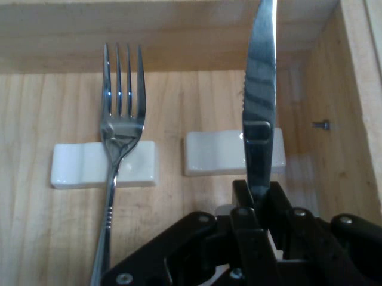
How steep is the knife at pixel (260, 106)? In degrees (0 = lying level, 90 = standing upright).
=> 31°.
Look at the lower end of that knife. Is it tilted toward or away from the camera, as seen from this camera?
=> Away from the camera.
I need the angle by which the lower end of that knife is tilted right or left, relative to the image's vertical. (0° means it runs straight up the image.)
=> Left by 1°.
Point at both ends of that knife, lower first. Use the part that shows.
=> (258, 206) and (263, 0)
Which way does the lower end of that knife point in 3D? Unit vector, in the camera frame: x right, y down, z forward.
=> x=0.02, y=0.97, z=0.23
